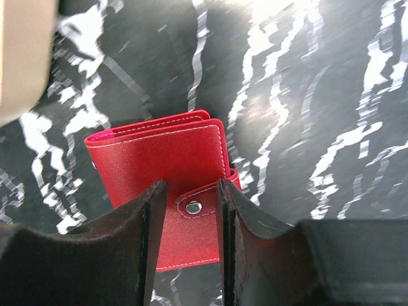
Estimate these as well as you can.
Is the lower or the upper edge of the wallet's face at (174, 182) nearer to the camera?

Upper

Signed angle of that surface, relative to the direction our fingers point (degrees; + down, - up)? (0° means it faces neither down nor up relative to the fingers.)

-26

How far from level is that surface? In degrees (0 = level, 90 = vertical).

5 deg

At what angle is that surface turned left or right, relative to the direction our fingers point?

Right by 3 deg

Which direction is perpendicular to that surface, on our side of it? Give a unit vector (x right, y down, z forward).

x=0.07, y=0.41, z=-0.91

